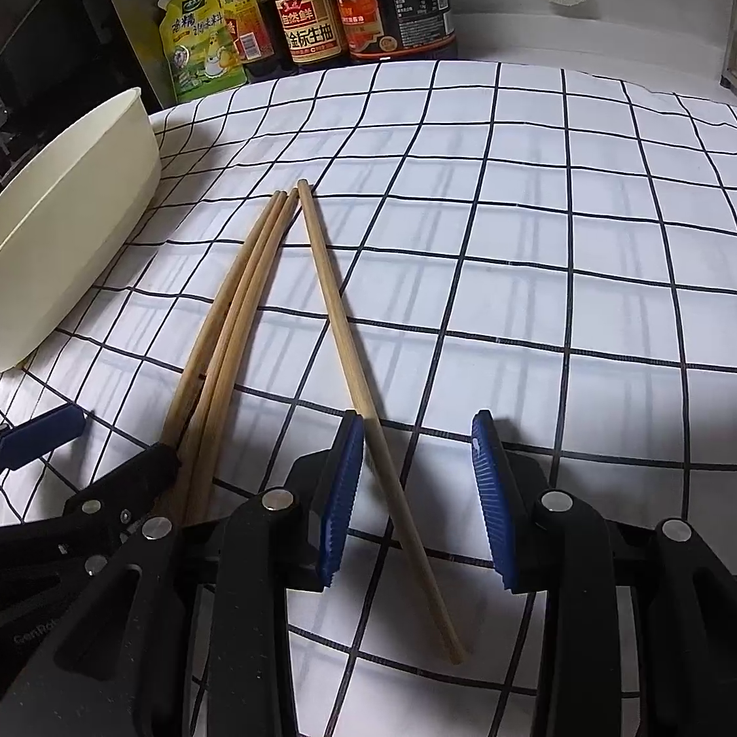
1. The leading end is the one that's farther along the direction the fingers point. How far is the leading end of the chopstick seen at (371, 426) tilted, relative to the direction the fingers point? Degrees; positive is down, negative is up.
-40
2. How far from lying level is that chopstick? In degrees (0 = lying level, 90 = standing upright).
1 degree
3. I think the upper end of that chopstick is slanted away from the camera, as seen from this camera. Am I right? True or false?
true
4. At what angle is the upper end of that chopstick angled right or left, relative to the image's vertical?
18 degrees left
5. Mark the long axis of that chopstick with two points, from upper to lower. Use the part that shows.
(301, 179) and (459, 662)
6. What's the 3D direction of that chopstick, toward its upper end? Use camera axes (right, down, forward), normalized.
x=-0.27, y=-0.82, z=0.51
